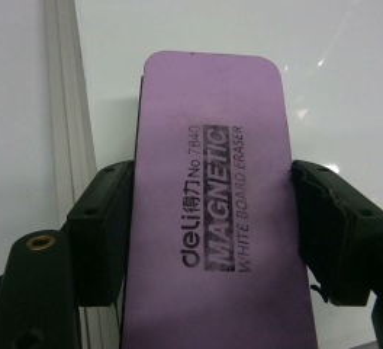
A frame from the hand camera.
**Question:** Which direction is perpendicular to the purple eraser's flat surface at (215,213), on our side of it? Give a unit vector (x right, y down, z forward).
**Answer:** x=0.10, y=-0.37, z=-0.92

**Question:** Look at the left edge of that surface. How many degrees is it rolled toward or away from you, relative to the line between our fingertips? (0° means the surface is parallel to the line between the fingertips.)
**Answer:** 4° toward

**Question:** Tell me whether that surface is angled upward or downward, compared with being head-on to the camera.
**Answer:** Up

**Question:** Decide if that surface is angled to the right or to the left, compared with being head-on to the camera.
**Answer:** Right

